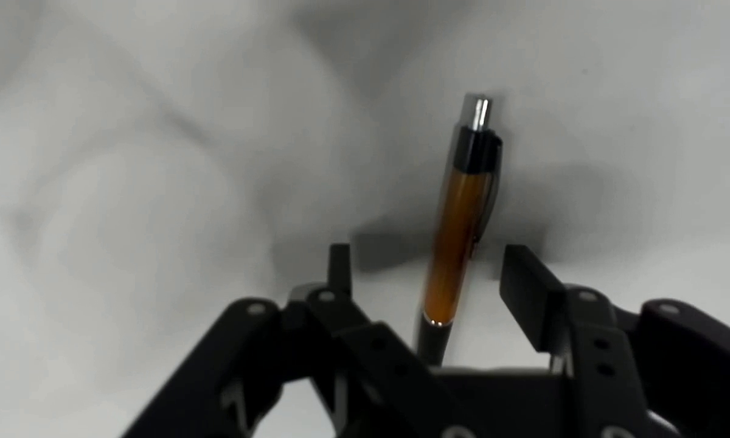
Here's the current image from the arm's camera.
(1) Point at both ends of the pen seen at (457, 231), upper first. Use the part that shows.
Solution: (491, 96) and (424, 363)
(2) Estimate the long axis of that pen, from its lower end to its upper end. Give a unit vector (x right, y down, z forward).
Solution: (0.13, -0.90, -0.42)
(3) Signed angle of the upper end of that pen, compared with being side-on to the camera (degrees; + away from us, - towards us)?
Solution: -26
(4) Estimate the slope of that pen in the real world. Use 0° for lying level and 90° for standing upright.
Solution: 1°
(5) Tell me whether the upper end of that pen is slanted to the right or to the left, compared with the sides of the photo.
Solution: To the right
